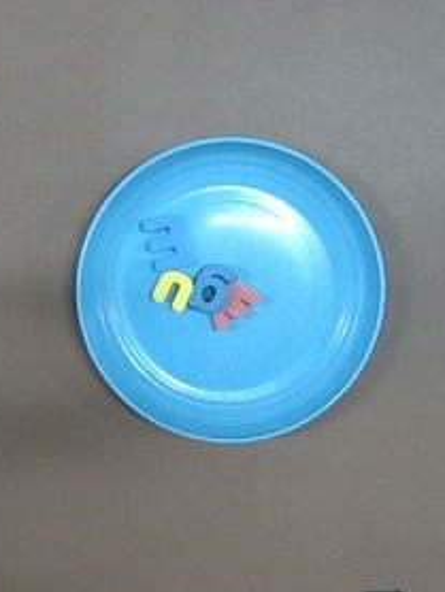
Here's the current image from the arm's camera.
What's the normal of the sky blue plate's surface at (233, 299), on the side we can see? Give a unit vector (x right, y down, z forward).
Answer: x=0.04, y=0.10, z=-0.99
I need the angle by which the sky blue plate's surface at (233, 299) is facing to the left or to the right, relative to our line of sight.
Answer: right by 3 deg
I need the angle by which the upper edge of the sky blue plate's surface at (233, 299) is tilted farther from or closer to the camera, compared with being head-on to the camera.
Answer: closer by 6 deg
